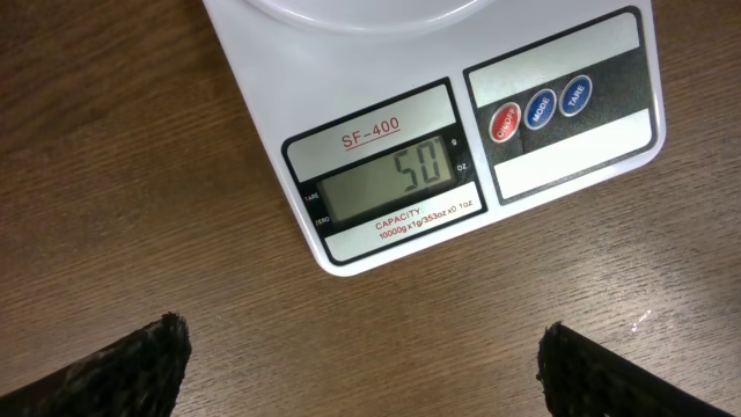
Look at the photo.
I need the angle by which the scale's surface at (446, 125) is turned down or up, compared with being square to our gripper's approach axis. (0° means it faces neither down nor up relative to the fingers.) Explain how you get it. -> Normal (right, down, forward): (0.06, 0.26, -0.96)
Fingers: (0.01, -0.44, 0.90)
Result: 11° up
